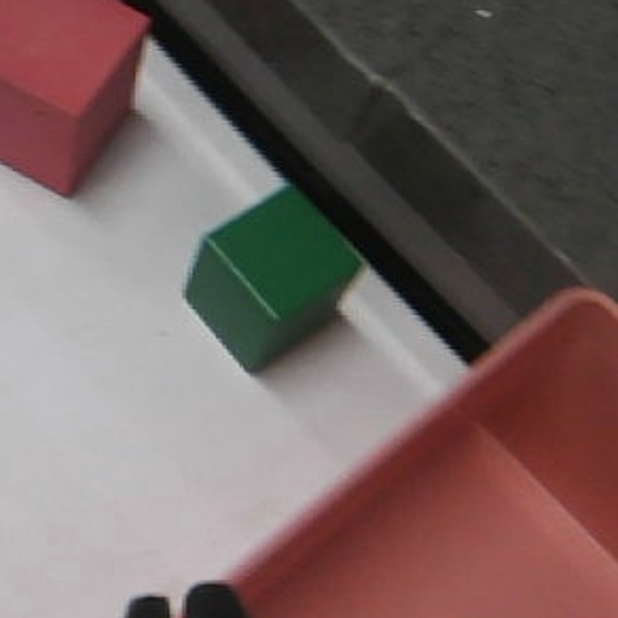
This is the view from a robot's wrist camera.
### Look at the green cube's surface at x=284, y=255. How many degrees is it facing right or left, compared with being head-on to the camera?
20° right

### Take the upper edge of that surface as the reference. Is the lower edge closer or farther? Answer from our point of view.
closer

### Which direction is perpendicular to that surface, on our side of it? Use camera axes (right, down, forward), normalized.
x=0.31, y=-0.48, z=-0.82

